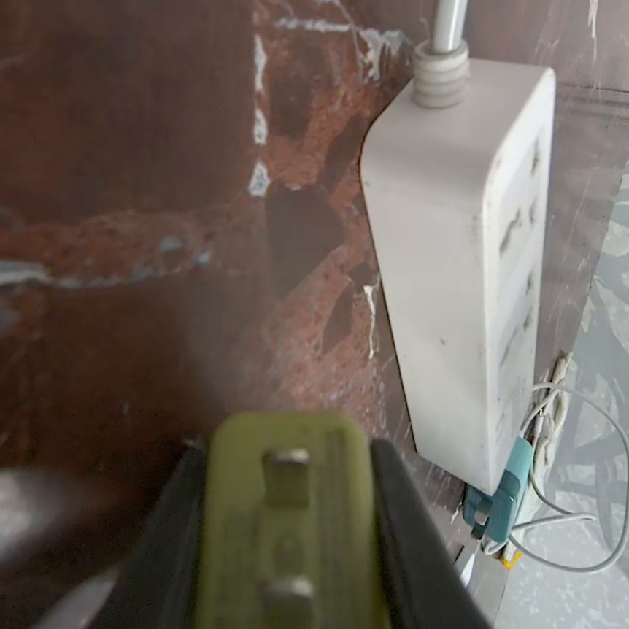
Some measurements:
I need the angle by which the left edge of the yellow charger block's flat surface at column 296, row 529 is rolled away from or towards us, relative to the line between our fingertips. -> 0 degrees
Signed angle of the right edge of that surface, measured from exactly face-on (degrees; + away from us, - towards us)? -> 1
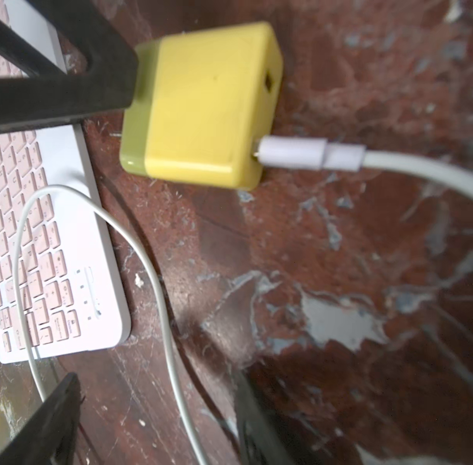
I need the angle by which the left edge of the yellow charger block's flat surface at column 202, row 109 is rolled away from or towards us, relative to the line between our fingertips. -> 29 degrees away from us
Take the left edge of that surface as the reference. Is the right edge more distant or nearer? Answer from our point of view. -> nearer
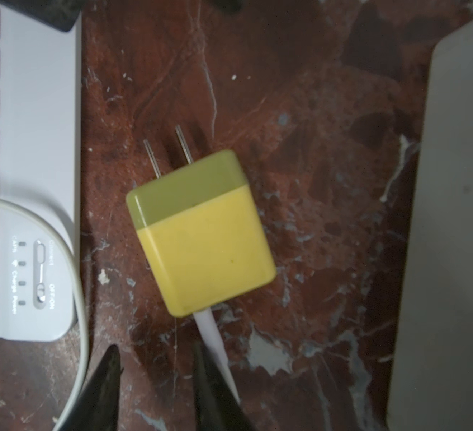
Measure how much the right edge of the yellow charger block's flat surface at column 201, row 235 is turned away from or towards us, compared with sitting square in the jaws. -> 4 degrees towards us
